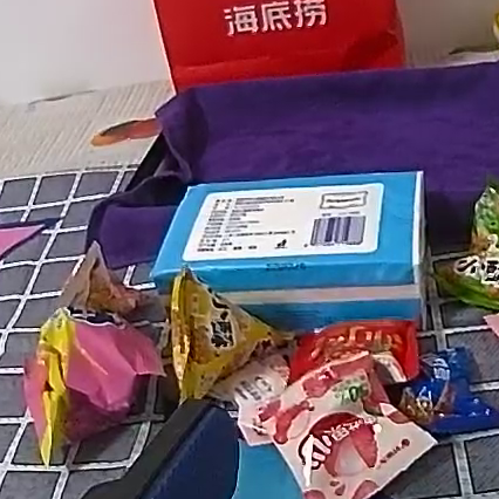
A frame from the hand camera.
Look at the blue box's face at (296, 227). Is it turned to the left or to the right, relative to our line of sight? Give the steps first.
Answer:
Normal (right, down, forward): x=-0.23, y=-0.75, z=-0.62
Result: To the left
